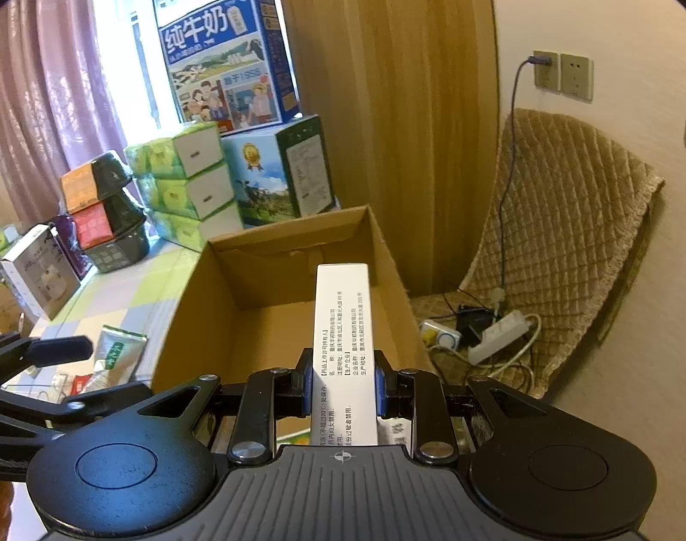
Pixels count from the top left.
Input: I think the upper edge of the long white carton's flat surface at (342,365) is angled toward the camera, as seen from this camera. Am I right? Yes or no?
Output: No
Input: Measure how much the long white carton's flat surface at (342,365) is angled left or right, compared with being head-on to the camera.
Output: Left by 2 deg
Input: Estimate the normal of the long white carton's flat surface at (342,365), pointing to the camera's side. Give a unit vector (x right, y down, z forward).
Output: x=-0.03, y=-0.66, z=-0.75
